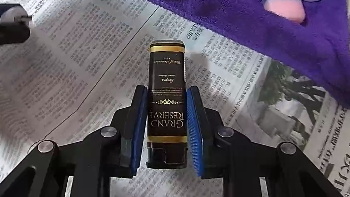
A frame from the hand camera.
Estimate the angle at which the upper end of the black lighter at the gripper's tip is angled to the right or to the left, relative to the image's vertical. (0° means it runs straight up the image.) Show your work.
Ends: upper [168, 40]; lower [166, 168]
Result: 1 degree right
